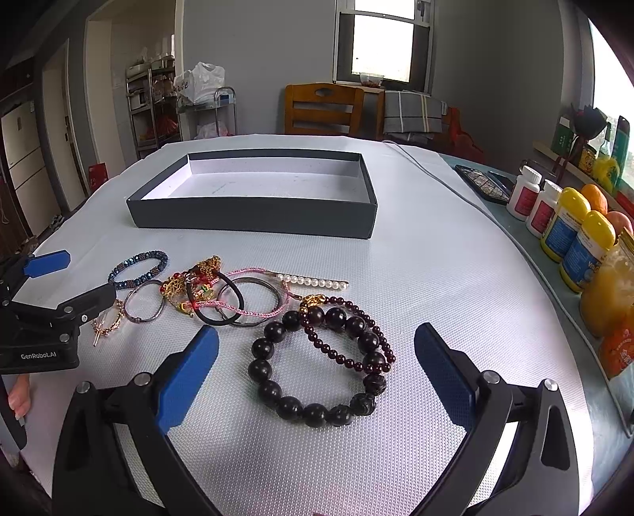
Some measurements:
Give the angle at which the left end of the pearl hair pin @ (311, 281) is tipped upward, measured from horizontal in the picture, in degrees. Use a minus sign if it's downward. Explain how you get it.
Ends: left (274, 276); right (347, 286)
Result: 8
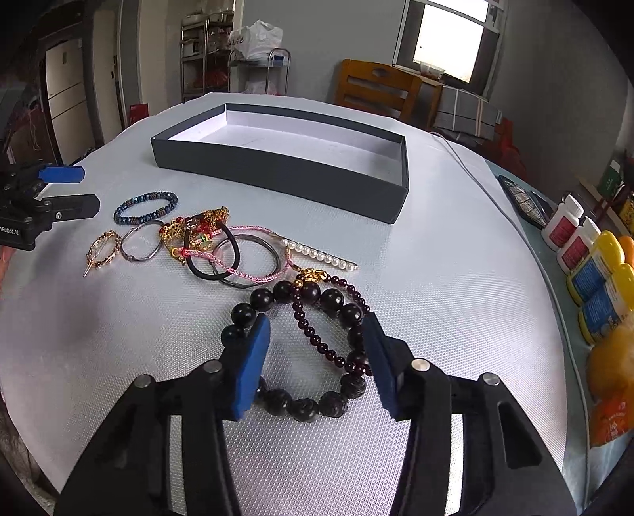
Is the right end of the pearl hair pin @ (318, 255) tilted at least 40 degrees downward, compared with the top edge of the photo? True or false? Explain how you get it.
Ends: right (357, 269); left (280, 241)
Result: false
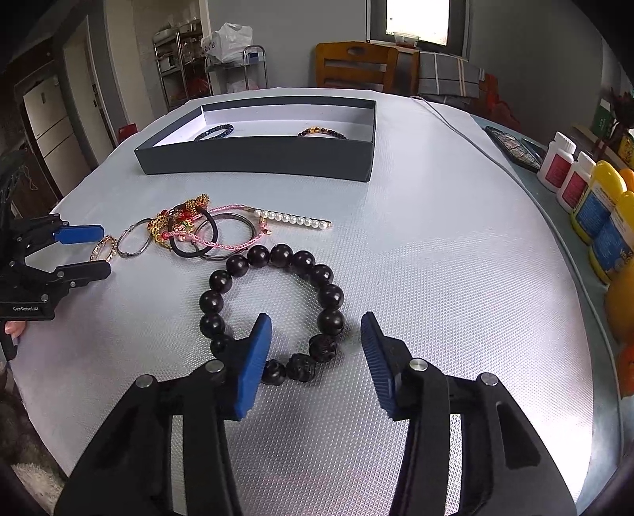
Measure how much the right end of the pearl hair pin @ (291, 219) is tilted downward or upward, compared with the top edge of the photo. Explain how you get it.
Ends: right (331, 226); left (251, 212)
Result: downward by 10 degrees
